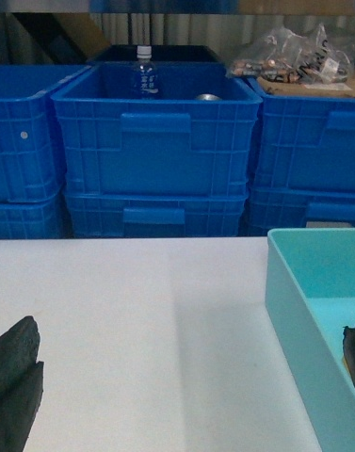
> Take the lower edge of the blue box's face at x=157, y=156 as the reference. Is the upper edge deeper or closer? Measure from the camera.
closer
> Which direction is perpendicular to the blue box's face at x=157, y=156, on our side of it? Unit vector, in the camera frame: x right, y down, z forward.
(0.02, 0.53, -0.85)
